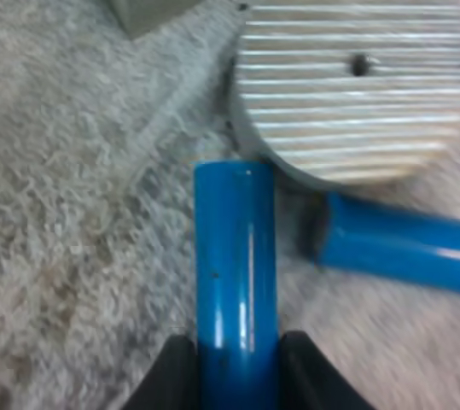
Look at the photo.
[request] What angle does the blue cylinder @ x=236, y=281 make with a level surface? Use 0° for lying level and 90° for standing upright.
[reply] 8°
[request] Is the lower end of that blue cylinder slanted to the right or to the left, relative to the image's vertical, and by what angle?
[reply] right by 1°
